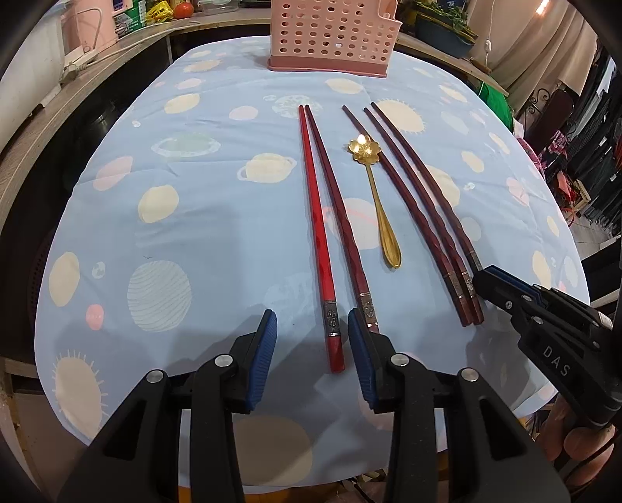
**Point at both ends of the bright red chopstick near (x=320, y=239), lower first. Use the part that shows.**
(x=337, y=373) and (x=300, y=105)

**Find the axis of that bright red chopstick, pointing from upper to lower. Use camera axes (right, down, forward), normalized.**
[0.10, 0.90, -0.42]

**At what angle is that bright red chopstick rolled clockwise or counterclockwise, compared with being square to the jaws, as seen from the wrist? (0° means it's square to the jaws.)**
8 degrees counterclockwise.

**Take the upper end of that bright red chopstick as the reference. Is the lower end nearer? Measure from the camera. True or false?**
True.

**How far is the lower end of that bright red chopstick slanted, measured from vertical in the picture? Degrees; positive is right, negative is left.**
8

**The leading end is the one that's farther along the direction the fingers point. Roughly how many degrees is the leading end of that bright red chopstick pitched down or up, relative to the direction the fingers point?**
50 degrees up.

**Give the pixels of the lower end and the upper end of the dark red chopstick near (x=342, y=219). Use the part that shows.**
(x=371, y=334) and (x=306, y=106)

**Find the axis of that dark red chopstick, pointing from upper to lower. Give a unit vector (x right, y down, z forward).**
[0.17, 0.89, -0.42]

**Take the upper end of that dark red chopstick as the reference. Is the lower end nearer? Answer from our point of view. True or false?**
True.

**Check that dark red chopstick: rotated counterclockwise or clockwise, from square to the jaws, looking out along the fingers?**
Counterclockwise.

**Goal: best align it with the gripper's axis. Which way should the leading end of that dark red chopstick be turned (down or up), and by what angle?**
Turn it 50 degrees down.

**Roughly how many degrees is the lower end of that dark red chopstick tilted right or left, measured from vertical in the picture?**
16 degrees right.

